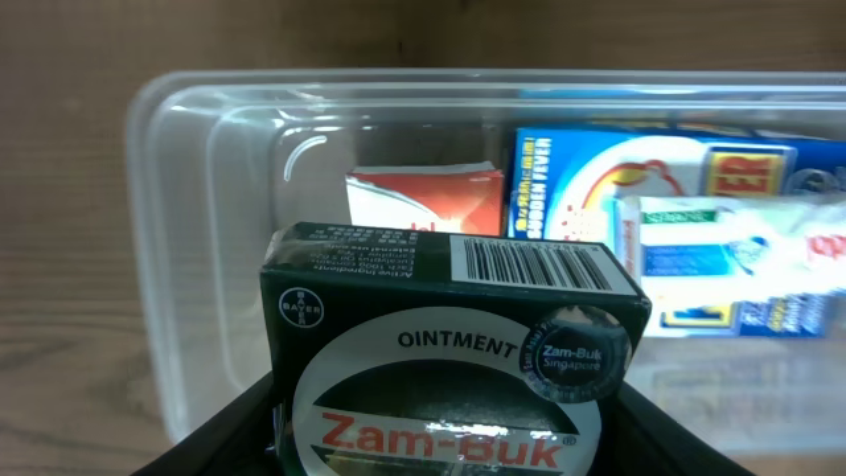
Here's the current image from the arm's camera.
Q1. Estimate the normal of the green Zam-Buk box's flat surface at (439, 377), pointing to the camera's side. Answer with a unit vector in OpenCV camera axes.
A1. x=-0.05, y=0.33, z=-0.94

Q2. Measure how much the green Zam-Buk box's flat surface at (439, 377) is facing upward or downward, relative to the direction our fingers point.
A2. Upward by 6°

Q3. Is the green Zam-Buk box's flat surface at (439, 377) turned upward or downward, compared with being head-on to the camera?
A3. Downward

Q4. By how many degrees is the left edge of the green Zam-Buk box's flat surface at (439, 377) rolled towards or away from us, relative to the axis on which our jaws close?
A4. Away from us by 3°

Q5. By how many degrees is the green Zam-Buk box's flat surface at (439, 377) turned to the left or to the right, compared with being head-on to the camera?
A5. To the left by 2°

